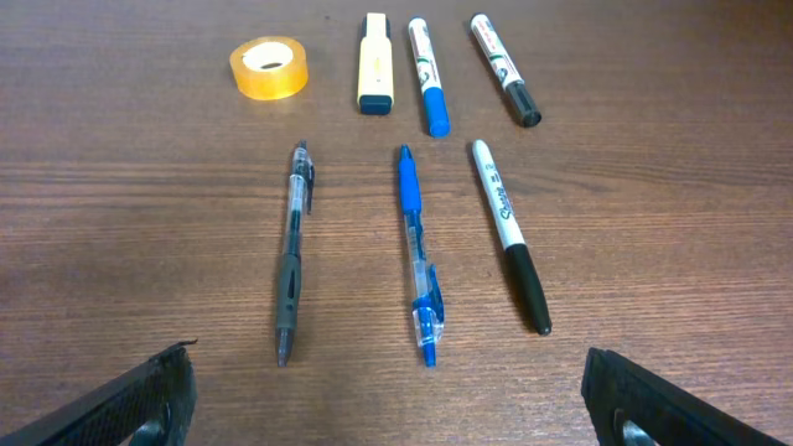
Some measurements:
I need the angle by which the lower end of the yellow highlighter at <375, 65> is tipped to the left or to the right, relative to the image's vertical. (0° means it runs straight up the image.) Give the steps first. Ends: lower <376, 114>; upper <374, 13>
Result: 1 degree right.
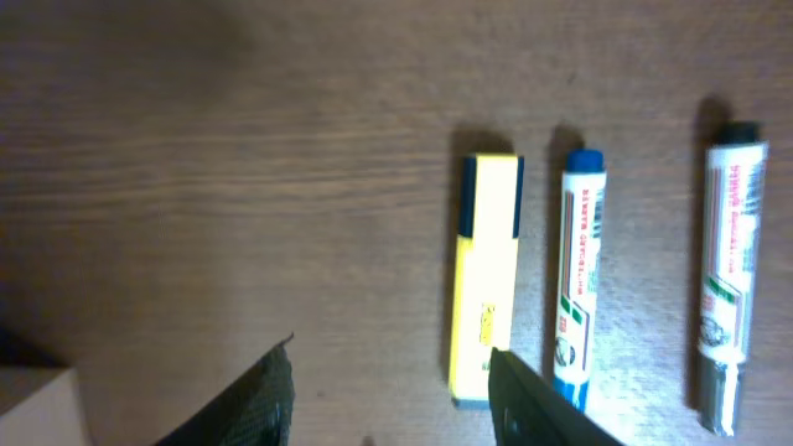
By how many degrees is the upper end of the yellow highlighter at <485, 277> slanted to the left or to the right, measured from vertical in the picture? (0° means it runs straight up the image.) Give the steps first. Ends: upper <497, 154>; lower <471, 408>
Result: 6 degrees right.
